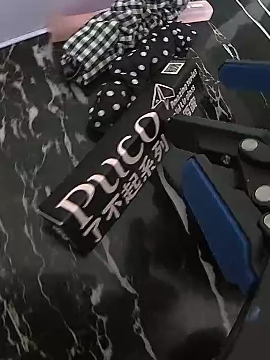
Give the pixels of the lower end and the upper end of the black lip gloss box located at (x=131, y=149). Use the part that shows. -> (x=59, y=237) and (x=196, y=56)
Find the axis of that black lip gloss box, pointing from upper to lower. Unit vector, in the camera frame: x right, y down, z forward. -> (-0.53, 0.75, -0.39)
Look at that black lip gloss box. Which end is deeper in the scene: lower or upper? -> Upper
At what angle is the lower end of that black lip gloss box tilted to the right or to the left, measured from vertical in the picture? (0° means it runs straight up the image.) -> 37 deg left
